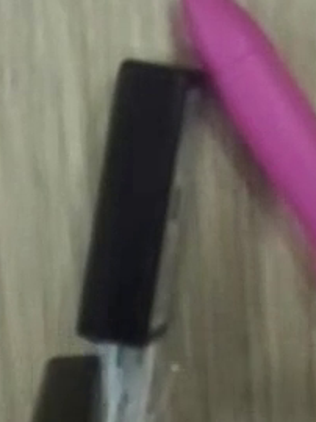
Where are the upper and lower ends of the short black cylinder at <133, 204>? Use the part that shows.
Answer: <156, 60> and <111, 346>
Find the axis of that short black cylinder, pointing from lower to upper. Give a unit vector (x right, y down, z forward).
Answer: [0.16, -0.98, -0.10]
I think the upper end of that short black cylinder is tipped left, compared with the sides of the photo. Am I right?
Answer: No.
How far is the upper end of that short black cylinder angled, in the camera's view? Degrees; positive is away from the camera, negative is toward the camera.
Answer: -6
